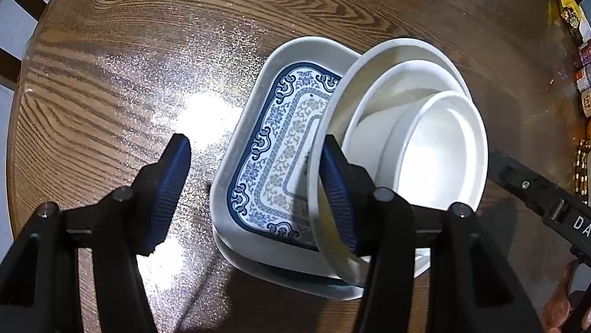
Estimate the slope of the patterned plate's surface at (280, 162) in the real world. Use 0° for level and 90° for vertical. 4°
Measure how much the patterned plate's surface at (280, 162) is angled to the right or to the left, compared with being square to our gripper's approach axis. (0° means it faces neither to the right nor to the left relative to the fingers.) right by 5°
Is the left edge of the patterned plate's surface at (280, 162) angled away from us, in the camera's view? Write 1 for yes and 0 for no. 0
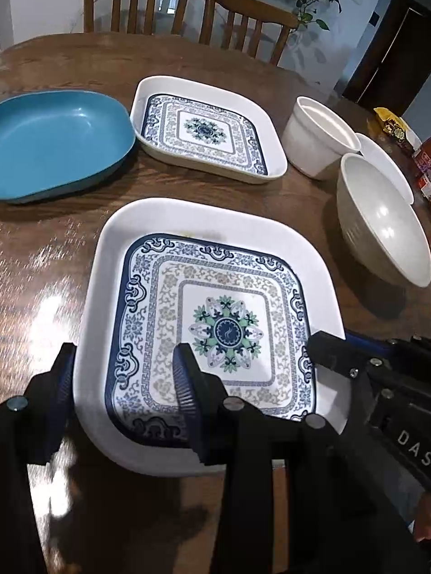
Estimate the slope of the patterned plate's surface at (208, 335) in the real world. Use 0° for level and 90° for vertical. 6°
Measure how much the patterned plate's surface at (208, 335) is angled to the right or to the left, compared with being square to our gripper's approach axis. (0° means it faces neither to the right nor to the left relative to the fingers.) right by 7°
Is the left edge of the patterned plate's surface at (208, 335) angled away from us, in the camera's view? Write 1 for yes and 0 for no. 0
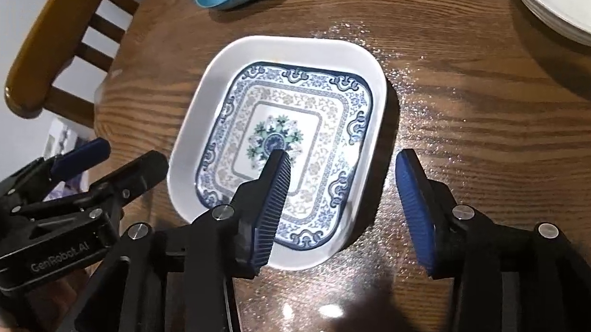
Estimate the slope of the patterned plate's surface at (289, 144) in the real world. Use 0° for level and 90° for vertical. 0°
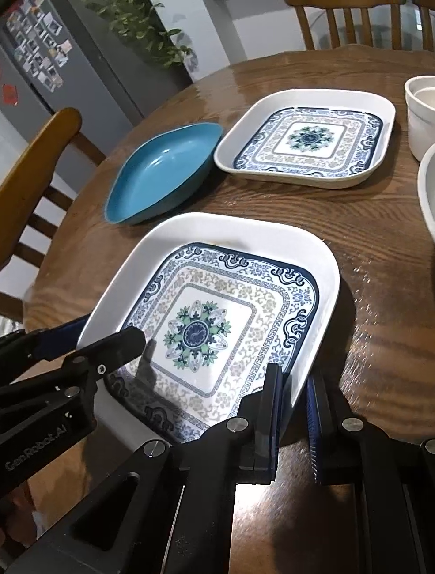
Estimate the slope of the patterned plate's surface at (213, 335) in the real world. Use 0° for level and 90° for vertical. 4°
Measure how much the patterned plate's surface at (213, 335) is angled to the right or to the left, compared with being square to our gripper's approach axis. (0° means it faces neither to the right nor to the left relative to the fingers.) left by 14°
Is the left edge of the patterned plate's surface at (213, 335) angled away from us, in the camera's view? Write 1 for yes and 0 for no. 1
